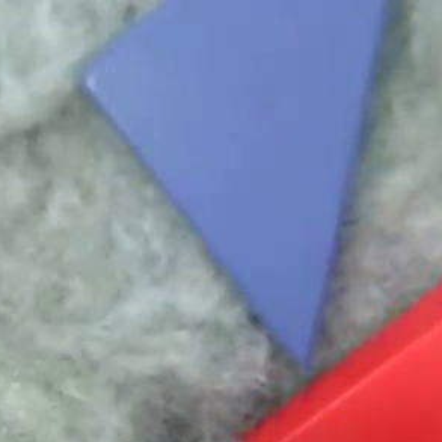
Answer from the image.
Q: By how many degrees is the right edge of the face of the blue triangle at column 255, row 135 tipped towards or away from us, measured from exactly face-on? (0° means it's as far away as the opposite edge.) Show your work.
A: Normal (right, down, forward): [-0.01, 0.23, -0.97]
Result: 2 deg away
